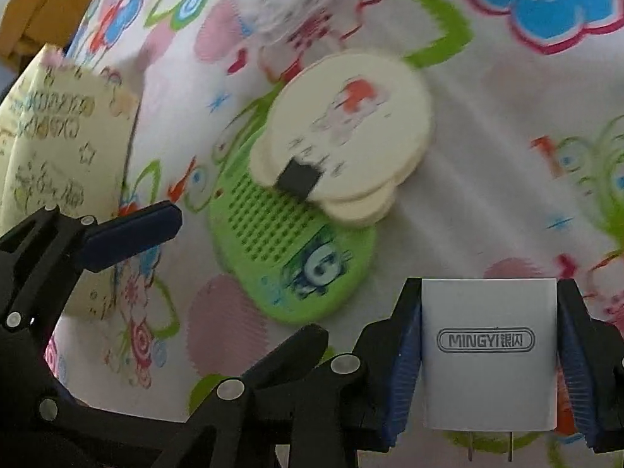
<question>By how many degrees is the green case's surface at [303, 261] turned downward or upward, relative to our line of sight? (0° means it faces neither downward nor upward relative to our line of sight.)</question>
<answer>4° upward</answer>
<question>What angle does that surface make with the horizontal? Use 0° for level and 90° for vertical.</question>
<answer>0°</answer>
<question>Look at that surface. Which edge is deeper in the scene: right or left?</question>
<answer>the left edge</answer>
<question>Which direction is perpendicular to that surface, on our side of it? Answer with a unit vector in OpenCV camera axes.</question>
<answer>[-0.52, -0.13, -0.85]</answer>
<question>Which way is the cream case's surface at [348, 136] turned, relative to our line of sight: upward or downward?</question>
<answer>upward</answer>
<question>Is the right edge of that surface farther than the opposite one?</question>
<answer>no</answer>
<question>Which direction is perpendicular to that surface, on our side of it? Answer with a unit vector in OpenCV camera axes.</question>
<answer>[-0.40, -0.25, -0.88]</answer>
